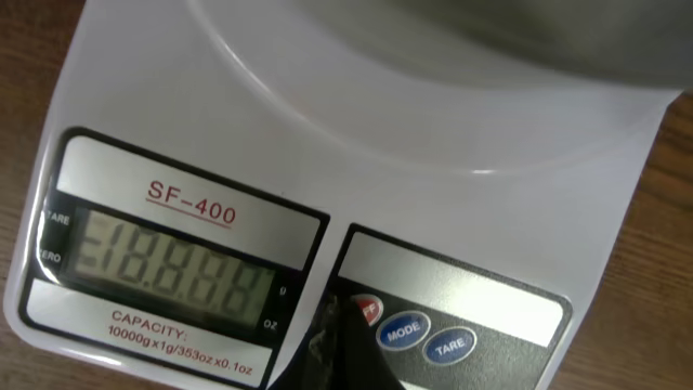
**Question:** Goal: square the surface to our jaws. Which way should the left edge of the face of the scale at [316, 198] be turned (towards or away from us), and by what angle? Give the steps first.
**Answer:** Normal (right, down, forward): [0.06, 0.13, -0.99]
Line between the fingertips: [1.00, 0.01, 0.00]
Result: turn it 3 deg away from us

